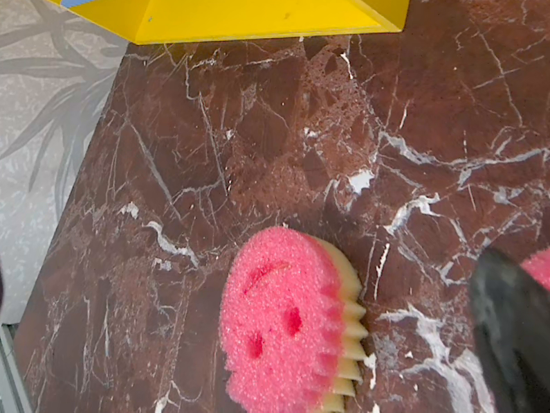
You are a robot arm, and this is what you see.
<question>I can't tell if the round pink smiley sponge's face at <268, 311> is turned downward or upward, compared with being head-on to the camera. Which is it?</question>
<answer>Up.</answer>
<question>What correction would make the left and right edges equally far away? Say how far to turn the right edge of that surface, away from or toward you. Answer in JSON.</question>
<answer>{"turn": "away", "degrees": 46}</answer>
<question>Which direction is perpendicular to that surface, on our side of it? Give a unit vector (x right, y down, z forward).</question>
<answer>(-0.70, -0.21, -0.68)</answer>
